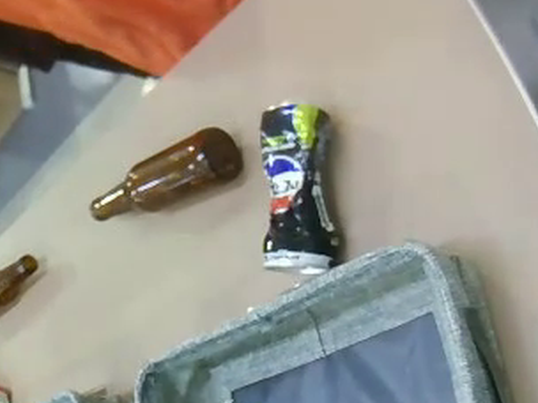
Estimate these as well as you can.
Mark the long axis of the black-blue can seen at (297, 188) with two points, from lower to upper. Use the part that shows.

(301, 271) and (290, 105)

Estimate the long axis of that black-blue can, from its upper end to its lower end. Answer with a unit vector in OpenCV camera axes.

(0.04, 0.98, -0.19)

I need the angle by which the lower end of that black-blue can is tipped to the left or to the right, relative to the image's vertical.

4 degrees right

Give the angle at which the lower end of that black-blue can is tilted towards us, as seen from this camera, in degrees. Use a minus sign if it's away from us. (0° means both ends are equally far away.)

12

